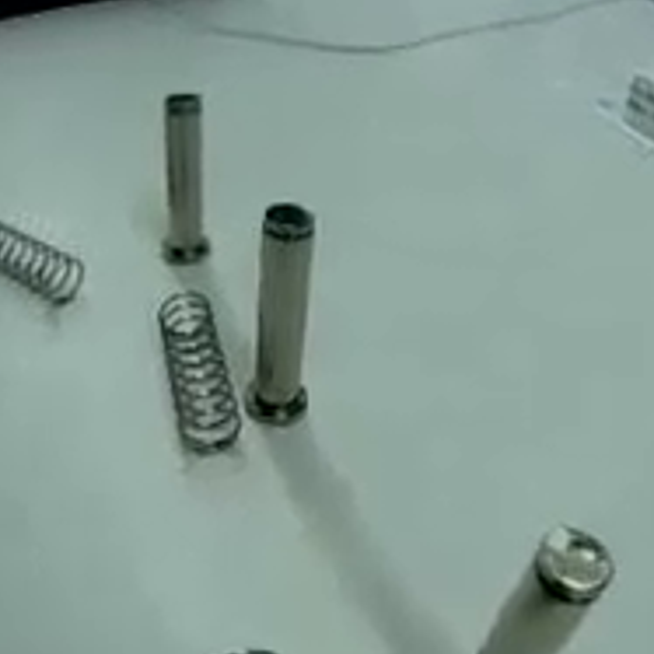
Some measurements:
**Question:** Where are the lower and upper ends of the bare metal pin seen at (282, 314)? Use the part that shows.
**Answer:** (276, 425) and (289, 204)

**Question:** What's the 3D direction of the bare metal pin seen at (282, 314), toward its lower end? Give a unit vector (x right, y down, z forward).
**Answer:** (-0.09, 0.78, 0.62)

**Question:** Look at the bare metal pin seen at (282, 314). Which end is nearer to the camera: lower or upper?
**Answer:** upper

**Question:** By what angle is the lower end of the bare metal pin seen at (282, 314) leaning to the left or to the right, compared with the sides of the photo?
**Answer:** 3° left

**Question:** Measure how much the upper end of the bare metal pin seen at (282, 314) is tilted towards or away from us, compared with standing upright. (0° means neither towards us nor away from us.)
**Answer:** 1° towards

